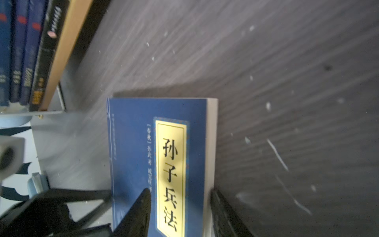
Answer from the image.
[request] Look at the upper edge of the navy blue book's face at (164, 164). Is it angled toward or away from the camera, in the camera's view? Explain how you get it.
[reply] Normal (right, down, forward): x=-0.54, y=0.10, z=-0.84
Result: Toward the camera.
